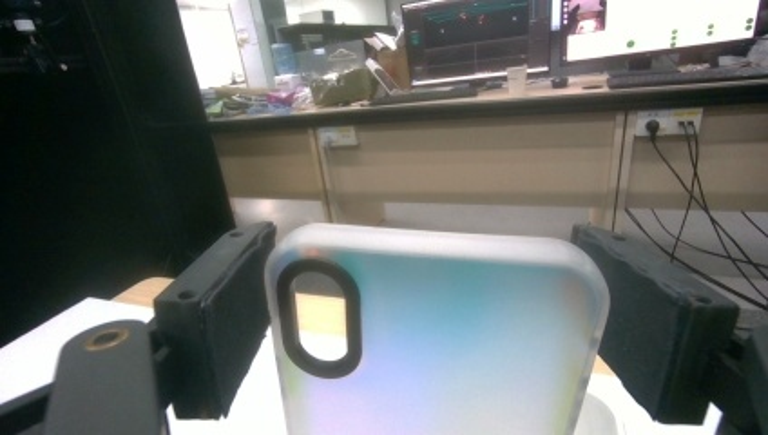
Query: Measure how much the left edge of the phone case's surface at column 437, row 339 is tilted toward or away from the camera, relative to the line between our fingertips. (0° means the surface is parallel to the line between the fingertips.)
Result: 8 degrees away from the camera
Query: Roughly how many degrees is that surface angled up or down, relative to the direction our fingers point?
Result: 0 degrees
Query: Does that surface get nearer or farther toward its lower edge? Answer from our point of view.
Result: farther
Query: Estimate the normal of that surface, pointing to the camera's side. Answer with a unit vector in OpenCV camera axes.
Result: x=-0.13, y=0.31, z=-0.94
